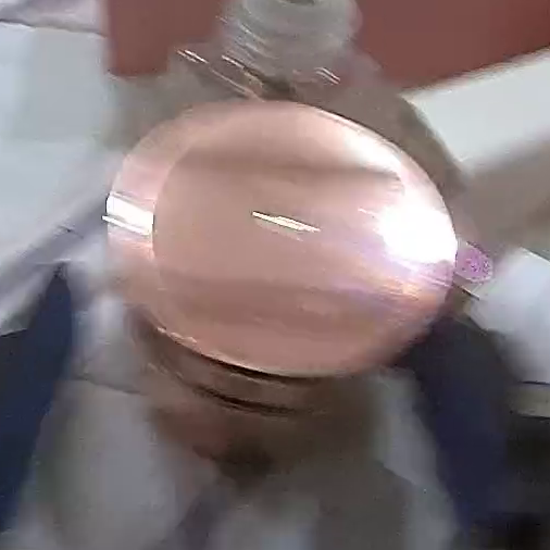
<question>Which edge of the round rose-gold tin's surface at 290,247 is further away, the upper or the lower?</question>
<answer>the upper edge</answer>
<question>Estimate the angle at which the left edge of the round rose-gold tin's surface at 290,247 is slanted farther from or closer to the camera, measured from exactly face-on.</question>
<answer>7 deg closer to the camera</answer>
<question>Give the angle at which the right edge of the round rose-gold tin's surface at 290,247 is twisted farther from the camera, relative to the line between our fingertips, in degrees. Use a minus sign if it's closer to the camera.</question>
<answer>1</answer>
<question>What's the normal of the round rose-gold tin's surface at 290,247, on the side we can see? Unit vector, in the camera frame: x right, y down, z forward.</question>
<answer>(0.10, -0.38, -0.92)</answer>
